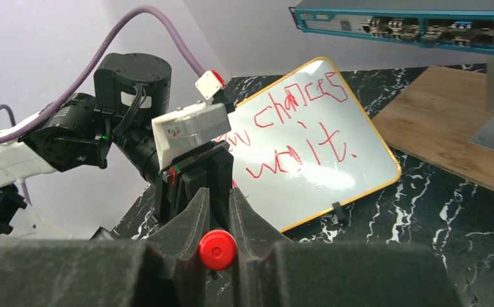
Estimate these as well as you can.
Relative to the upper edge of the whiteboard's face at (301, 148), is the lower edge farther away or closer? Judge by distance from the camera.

Closer

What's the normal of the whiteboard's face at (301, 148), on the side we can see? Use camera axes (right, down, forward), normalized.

(-0.30, -0.17, -0.94)

